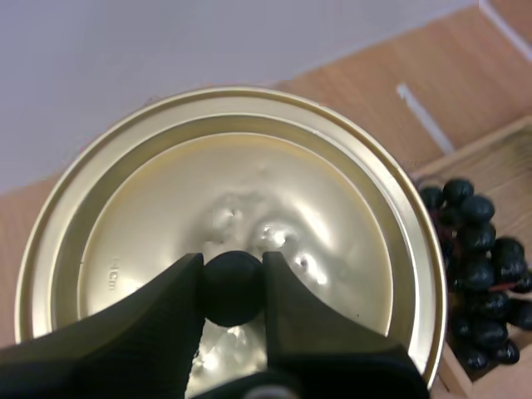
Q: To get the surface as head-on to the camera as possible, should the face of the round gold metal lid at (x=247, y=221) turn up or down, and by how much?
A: Turn it down by 5 deg.
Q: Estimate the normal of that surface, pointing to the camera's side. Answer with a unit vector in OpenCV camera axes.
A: [0.01, -0.15, -0.99]
